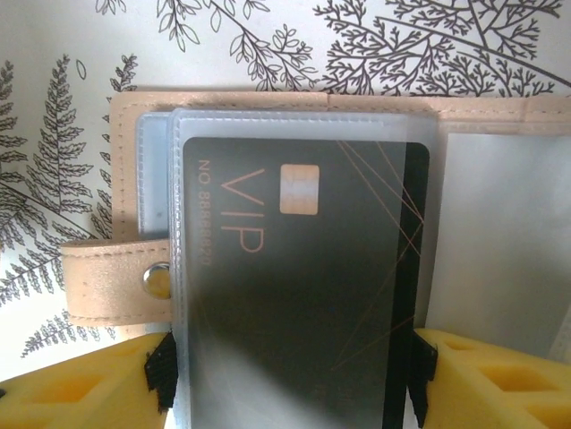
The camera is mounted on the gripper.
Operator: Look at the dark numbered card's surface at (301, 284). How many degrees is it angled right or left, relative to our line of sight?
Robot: Left by 4 degrees.
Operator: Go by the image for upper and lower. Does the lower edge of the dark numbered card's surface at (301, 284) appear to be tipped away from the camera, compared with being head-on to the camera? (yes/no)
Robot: Yes.
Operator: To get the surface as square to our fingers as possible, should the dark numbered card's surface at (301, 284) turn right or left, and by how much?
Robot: Turn it right by 6 degrees.
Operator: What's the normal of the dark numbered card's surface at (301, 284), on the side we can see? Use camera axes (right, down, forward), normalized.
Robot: [-0.10, 0.16, -0.98]
